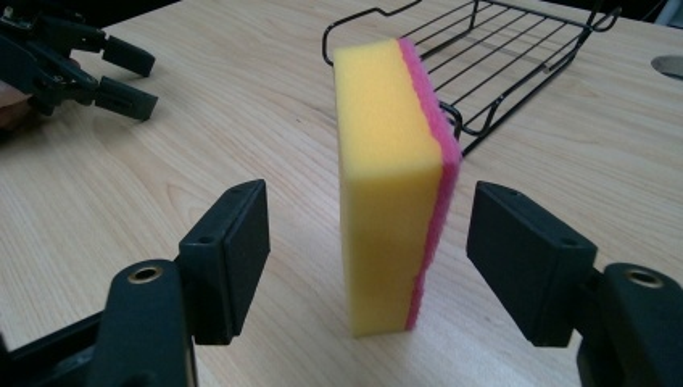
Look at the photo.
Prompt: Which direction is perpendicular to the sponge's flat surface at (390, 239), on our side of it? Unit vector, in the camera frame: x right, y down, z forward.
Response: x=0.07, y=0.74, z=-0.67

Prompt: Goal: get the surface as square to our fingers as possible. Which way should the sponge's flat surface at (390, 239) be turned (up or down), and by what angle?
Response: turn it up by 30°

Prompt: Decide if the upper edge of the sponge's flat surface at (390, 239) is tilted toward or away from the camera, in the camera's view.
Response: toward the camera

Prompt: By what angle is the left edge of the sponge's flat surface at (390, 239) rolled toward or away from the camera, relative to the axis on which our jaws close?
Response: toward the camera by 4°

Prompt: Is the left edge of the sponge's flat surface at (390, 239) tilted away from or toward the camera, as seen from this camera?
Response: toward the camera

